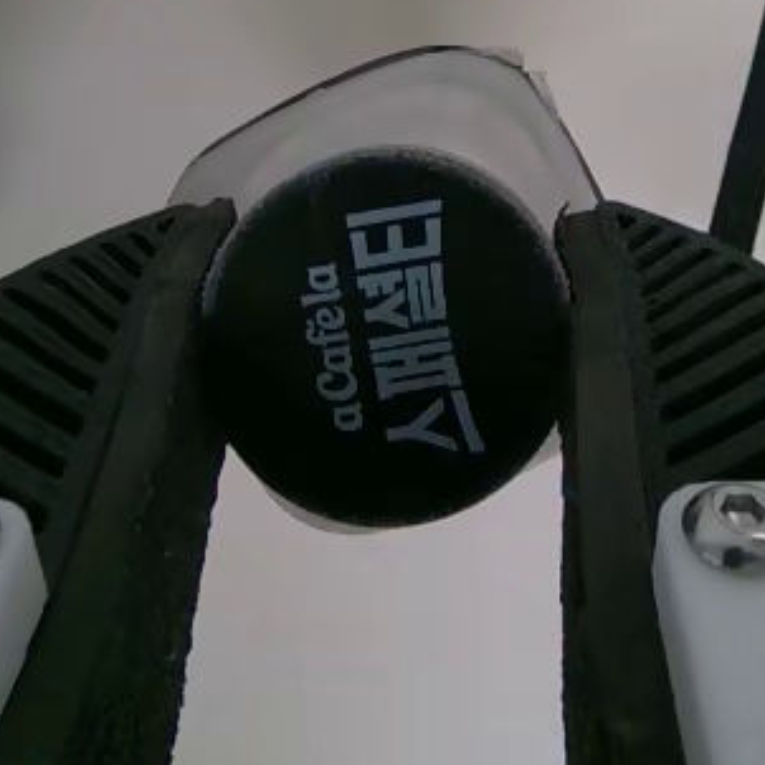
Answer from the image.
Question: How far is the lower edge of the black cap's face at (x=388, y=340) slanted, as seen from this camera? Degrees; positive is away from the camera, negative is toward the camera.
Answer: 21

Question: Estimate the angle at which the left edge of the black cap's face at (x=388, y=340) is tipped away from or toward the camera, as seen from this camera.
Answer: 5° away

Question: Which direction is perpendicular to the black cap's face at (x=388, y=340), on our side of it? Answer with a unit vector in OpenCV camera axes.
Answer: (-0.08, 0.40, -0.91)

